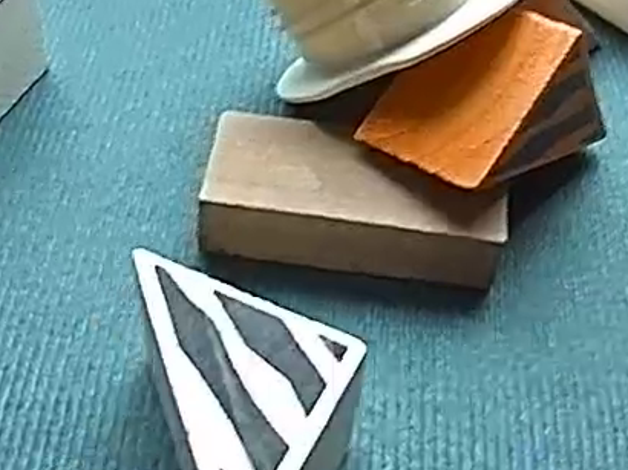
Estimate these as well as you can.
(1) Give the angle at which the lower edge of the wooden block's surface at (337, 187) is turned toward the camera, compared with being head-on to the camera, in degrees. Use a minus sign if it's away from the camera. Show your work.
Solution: Normal (right, down, forward): [0.05, -0.66, -0.75]
Result: 45
